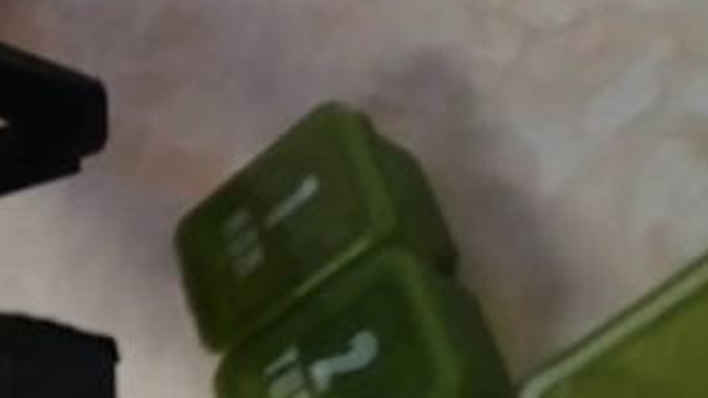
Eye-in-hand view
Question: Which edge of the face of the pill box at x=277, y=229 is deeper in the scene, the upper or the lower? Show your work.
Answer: Normal (right, down, forward): x=-0.60, y=-0.33, z=-0.73
Result: The upper edge

